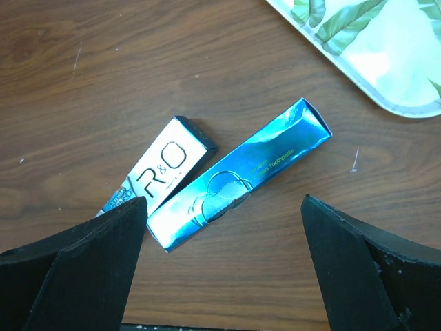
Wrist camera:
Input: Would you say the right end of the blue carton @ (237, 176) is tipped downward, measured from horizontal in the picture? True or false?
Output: False
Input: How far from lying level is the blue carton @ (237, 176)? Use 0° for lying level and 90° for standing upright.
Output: 0°
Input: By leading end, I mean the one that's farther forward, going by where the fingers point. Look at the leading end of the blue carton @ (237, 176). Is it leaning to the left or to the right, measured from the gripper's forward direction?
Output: To the right
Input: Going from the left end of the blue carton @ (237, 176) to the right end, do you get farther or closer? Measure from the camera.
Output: Closer
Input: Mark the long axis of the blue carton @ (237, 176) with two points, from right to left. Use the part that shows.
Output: (319, 113) and (155, 239)
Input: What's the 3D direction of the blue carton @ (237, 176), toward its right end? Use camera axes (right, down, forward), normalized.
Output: [0.75, -0.60, -0.29]
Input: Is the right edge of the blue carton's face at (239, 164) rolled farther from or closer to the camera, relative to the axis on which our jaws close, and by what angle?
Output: Closer to the camera by 16°
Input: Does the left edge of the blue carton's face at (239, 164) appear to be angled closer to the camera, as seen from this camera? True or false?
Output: False
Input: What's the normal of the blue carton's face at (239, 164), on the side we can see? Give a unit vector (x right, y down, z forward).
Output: [-0.29, 0.08, -0.95]
